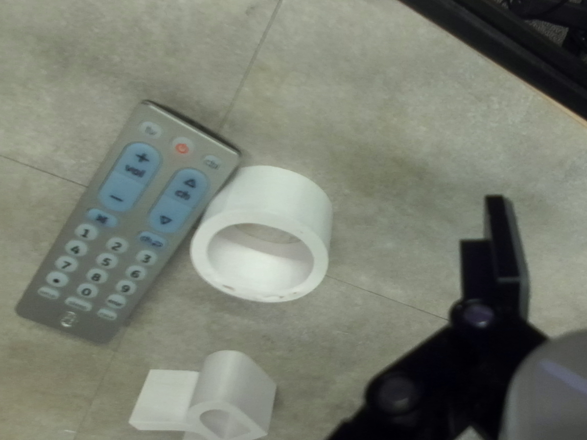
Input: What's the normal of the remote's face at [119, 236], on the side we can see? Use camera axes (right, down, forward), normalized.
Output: x=-0.08, y=0.56, z=-0.82
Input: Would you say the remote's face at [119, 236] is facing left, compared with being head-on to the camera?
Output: Yes.
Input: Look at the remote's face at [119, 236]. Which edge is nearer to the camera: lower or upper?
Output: The upper edge.
